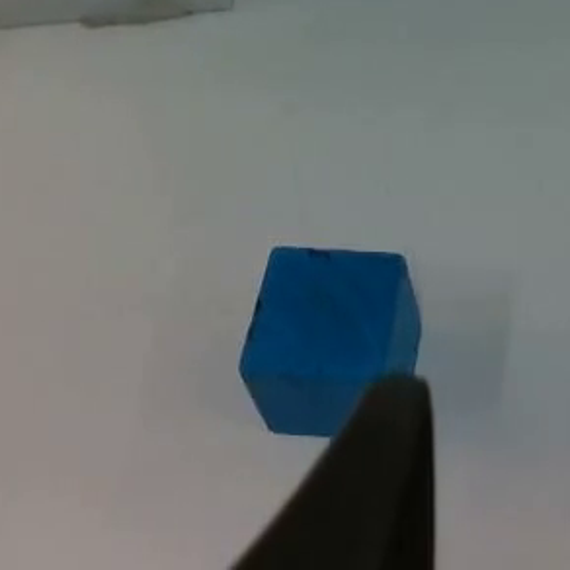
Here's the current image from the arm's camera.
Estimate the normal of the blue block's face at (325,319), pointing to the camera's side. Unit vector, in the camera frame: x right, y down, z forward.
x=-0.23, y=-0.50, z=-0.83
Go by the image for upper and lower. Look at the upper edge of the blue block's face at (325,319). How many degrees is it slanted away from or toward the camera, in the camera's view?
away from the camera by 29 deg
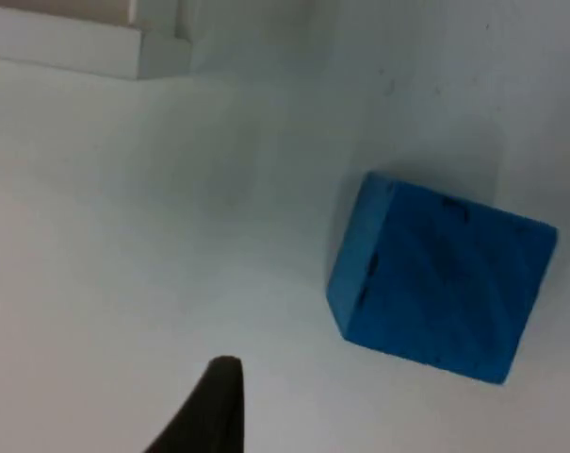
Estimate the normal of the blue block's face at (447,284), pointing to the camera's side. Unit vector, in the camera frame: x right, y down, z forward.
x=0.03, y=0.11, z=-0.99
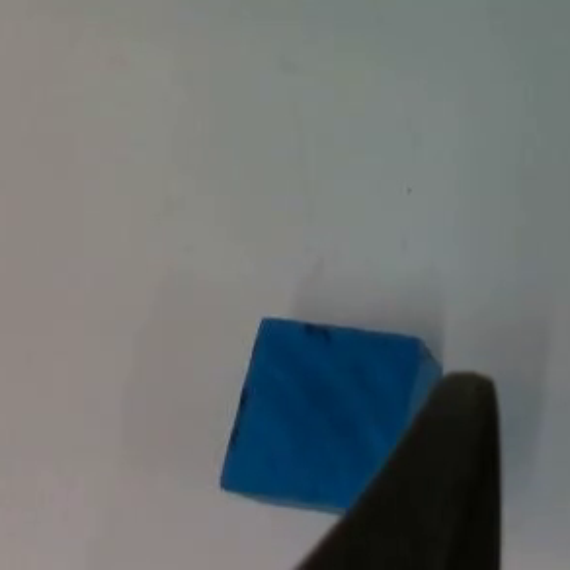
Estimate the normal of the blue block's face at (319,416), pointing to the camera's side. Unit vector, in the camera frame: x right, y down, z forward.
x=-0.26, y=-0.26, z=-0.93
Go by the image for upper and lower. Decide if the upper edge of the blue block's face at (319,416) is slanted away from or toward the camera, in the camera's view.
away from the camera
